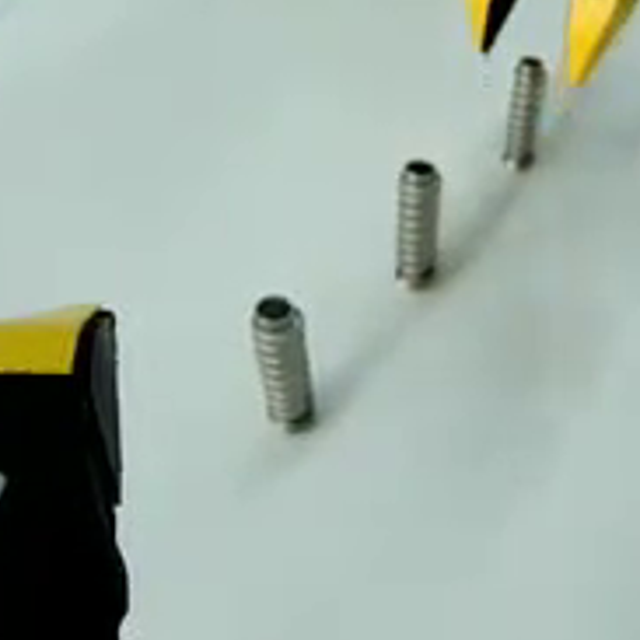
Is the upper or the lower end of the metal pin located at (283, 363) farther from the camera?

Lower.

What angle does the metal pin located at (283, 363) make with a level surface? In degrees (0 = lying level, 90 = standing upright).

88°.

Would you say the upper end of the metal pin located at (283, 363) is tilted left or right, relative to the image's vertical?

Left.

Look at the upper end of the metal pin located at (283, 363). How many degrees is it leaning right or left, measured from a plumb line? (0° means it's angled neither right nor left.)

Left by 1°.

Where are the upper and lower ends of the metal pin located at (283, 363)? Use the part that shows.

(272, 298) and (295, 428)

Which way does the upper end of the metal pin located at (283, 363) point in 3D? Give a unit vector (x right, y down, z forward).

(-0.05, -0.66, -0.75)

